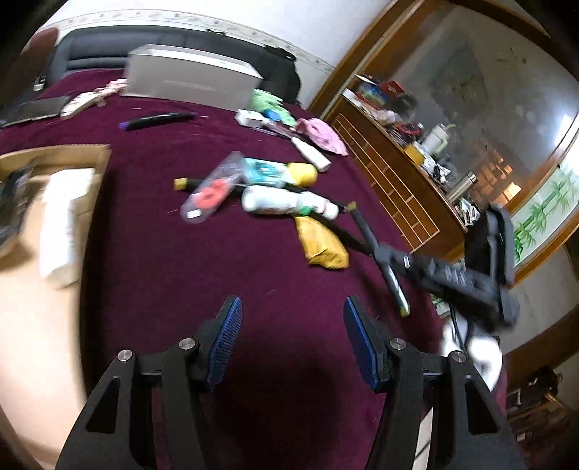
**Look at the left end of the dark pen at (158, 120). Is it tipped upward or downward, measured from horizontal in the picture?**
down

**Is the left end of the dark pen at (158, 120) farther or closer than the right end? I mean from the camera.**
closer

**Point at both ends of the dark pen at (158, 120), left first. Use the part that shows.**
(118, 128) and (197, 114)

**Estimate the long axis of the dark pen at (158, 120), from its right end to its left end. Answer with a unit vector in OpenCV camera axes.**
(-0.53, 0.41, -0.75)

